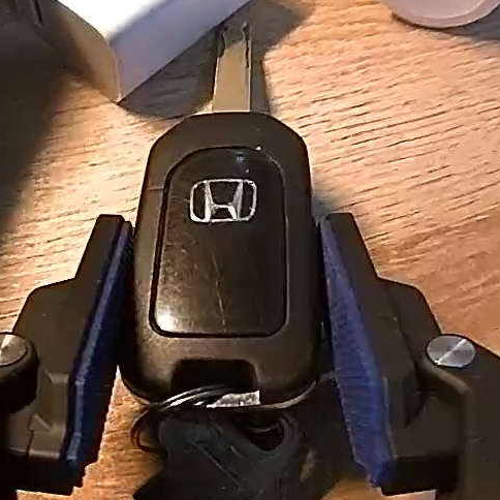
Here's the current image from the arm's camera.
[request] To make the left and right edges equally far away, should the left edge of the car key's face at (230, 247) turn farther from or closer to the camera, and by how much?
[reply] turn it 4 degrees closer to the camera
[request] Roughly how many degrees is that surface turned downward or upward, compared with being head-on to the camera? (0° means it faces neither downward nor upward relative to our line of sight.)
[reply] 29 degrees up
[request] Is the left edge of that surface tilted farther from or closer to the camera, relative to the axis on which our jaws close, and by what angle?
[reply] 4 degrees farther
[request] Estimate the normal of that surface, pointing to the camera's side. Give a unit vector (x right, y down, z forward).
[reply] (-0.04, -0.48, -0.88)
